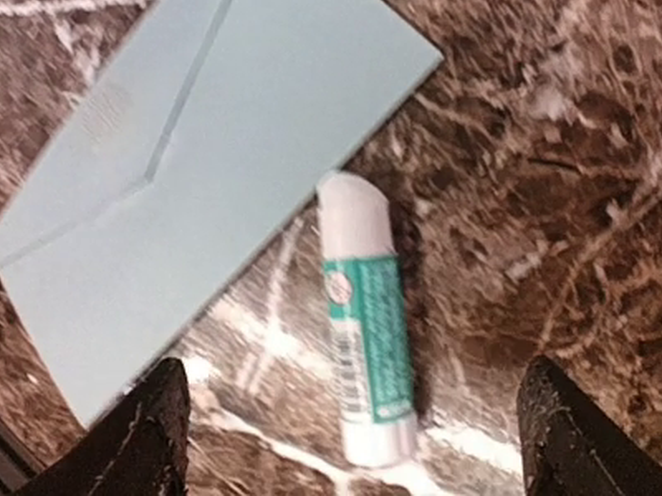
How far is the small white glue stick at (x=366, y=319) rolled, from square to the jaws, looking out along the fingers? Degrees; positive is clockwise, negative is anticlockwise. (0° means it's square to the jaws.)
-7
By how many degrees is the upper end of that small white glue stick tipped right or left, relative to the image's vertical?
6 degrees left
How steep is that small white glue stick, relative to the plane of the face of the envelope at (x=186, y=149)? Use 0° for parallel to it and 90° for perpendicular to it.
2 degrees
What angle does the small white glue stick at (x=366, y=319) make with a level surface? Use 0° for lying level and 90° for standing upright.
2 degrees
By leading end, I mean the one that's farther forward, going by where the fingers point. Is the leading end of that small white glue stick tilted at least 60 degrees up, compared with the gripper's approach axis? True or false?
False
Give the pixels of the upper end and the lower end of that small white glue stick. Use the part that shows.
(x=352, y=171) and (x=381, y=467)
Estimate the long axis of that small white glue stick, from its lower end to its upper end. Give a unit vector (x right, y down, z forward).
[-0.09, -1.00, 0.02]
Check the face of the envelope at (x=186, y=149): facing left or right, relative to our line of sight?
Left
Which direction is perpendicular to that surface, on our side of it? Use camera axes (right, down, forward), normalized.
[-0.37, 0.05, -0.93]
